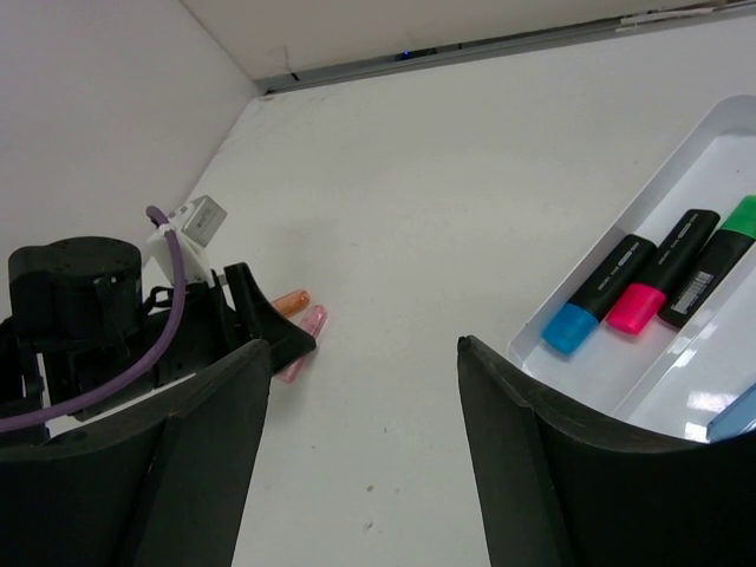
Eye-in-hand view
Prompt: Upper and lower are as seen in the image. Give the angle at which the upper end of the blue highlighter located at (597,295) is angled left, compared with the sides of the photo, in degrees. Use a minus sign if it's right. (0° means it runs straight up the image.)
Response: -39

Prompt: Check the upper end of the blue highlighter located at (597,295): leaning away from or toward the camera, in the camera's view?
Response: away from the camera

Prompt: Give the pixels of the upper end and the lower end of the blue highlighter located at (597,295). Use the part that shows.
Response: (644,237) and (554,348)

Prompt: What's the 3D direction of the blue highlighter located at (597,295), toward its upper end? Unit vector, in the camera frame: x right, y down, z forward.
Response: (0.66, -0.75, 0.09)

